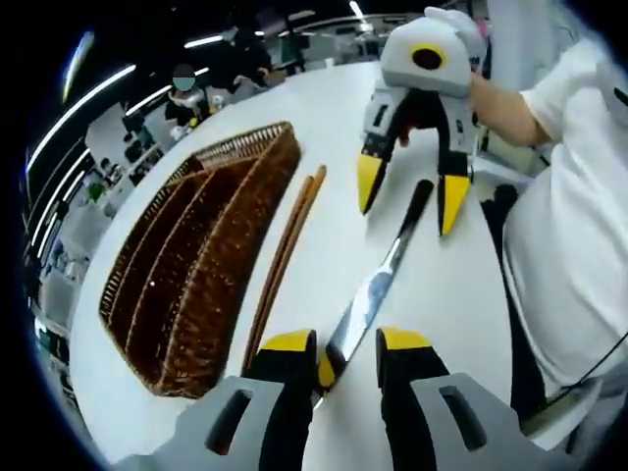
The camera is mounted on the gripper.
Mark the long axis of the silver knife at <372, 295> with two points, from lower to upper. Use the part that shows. <304, 401> and <428, 180>
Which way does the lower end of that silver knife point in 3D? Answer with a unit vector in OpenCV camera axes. x=-0.56, y=0.73, z=-0.38
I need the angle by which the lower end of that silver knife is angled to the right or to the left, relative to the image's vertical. left by 29 deg
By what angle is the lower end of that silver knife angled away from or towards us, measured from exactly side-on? towards by 25 deg
